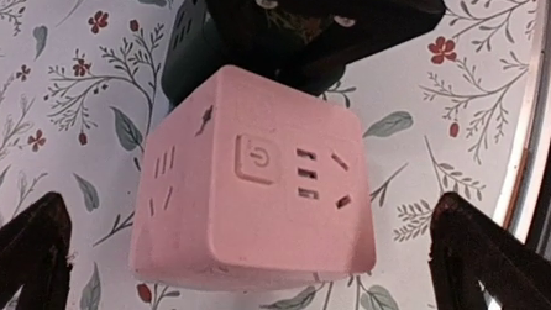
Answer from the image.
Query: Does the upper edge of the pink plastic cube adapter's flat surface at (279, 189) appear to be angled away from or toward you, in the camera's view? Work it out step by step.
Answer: Normal (right, down, forward): x=0.59, y=-0.28, z=-0.76
Result: Away from me
